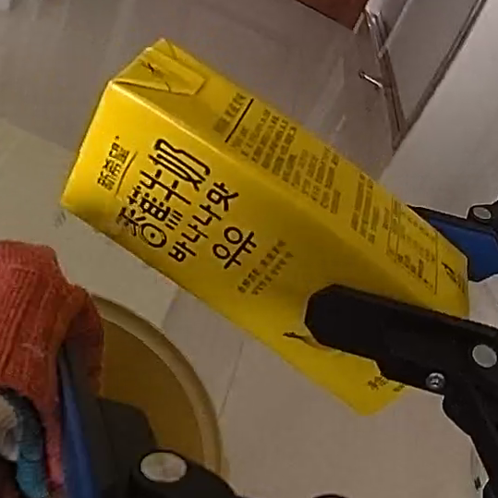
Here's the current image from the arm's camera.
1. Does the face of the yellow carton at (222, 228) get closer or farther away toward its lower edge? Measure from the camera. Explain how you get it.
Normal (right, down, forward): (-0.25, 0.56, -0.79)
Result: farther away
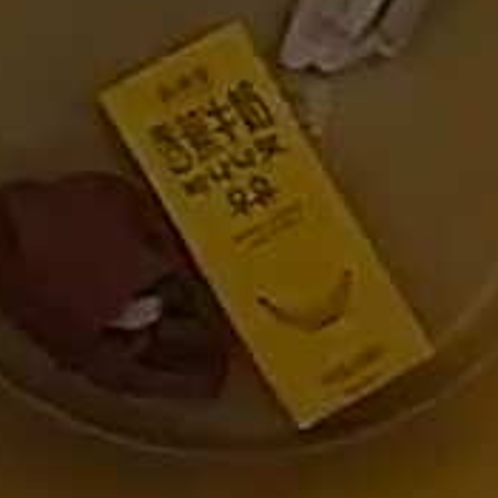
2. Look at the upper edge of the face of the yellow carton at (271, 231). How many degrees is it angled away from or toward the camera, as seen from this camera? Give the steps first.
Normal (right, down, forward): (0.08, 0.02, -1.00)
Result: toward the camera by 1 degree
